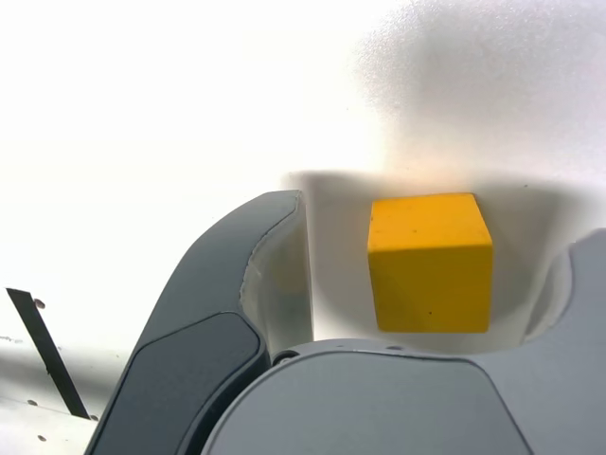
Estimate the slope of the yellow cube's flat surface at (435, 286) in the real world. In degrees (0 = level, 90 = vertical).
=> 4°
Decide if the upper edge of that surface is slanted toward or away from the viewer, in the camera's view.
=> Toward the viewer
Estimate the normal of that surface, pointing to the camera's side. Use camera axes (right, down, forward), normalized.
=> [-0.16, 0.46, -0.87]
